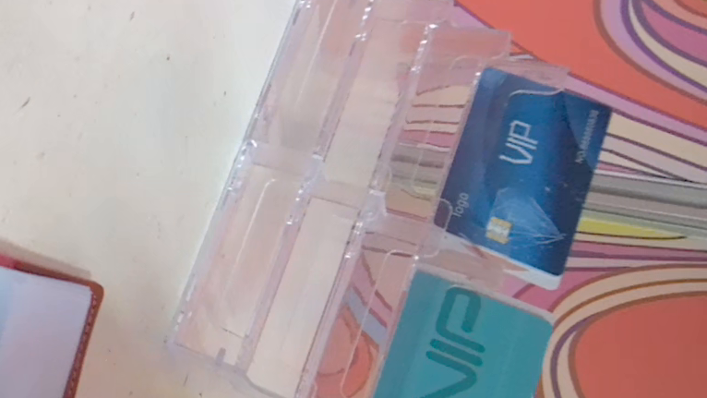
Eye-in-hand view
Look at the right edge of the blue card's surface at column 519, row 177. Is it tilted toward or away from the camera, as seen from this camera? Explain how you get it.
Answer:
Normal (right, down, forward): [0.48, -0.27, -0.83]
Result: Away.
